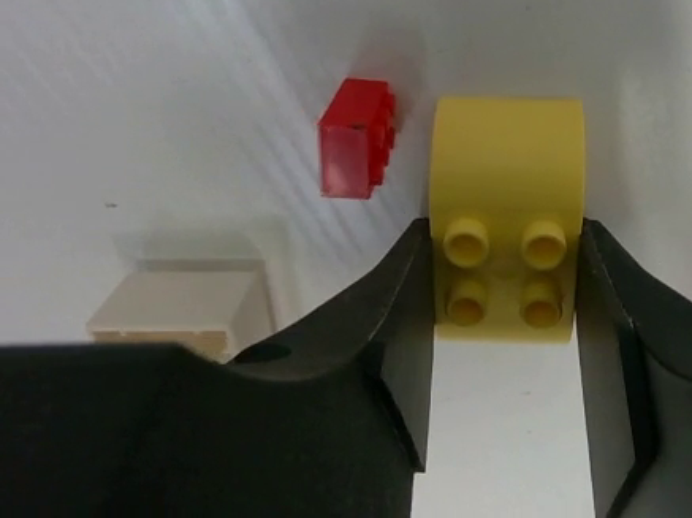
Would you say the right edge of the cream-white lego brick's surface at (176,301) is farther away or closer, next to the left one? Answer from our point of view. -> Closer
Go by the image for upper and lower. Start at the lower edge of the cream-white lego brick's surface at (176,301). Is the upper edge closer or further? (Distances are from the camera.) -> Further
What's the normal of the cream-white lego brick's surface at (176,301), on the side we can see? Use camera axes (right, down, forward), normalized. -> x=-0.12, y=-0.79, z=-0.60
